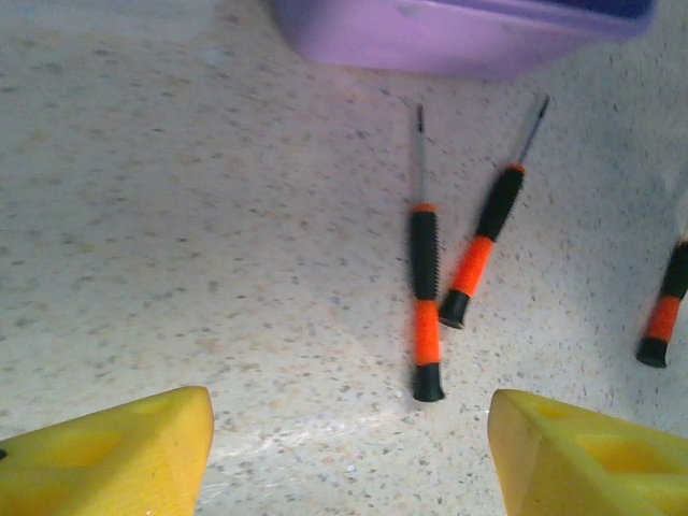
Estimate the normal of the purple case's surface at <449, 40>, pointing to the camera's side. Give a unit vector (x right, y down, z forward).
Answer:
(0.03, 0.99, 0.14)
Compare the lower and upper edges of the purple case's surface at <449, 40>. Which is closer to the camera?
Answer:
upper
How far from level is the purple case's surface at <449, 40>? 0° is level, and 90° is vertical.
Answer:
83°
